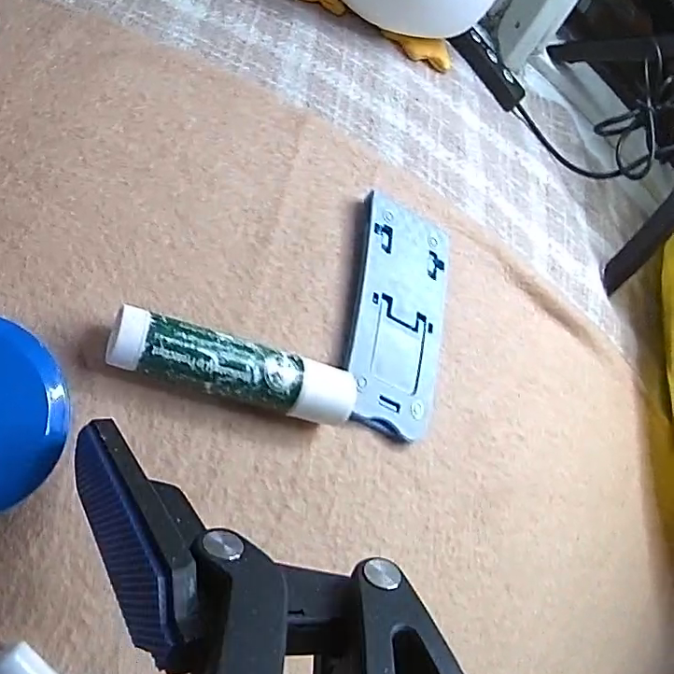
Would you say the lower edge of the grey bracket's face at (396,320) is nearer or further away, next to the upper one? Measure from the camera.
nearer

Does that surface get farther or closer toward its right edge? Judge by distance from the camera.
farther

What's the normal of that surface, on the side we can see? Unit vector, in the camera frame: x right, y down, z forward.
(0.52, -0.27, -0.81)

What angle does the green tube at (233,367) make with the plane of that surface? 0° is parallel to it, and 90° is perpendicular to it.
1 degree

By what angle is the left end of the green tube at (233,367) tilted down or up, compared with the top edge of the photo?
16 degrees up

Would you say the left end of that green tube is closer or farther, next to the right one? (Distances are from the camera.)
closer

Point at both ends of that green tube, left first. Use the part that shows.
(110,331) and (354,403)

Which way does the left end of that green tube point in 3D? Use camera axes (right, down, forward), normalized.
(-0.83, -0.26, -0.48)

